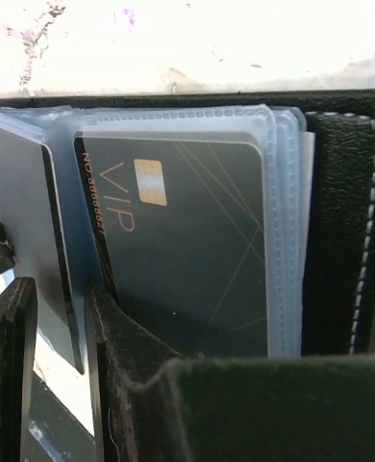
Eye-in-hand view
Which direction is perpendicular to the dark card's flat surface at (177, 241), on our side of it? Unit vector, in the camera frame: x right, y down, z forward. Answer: (-0.59, 0.38, -0.71)
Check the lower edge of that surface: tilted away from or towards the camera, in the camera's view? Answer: away
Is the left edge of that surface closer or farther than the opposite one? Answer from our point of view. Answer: farther
